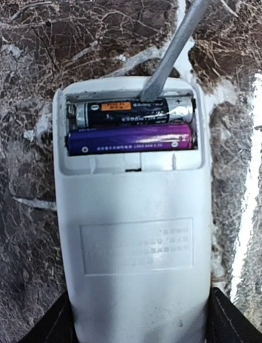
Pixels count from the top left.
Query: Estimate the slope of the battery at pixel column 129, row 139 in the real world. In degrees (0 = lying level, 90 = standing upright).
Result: 11°.
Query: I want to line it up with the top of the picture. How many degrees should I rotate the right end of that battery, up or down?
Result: Turn it down by 3°.
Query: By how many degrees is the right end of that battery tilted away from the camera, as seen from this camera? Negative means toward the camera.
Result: 2
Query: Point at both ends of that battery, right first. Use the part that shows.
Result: column 192, row 136 and column 66, row 143
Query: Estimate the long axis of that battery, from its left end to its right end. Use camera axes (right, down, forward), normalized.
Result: x=1.00, y=-0.07, z=0.04
